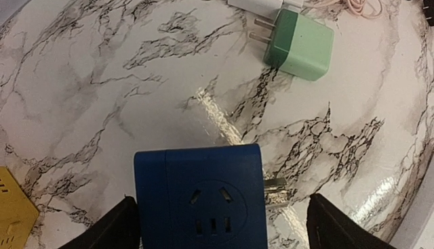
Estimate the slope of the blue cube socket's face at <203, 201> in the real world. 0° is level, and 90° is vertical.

1°

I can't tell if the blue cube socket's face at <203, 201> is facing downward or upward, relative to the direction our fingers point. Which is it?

upward

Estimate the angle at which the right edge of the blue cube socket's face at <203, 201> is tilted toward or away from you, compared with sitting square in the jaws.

1° away from me

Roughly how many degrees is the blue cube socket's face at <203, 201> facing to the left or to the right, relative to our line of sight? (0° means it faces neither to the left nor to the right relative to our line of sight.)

4° to the left

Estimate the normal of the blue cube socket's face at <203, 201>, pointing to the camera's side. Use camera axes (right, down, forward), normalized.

(-0.01, -0.11, -0.99)

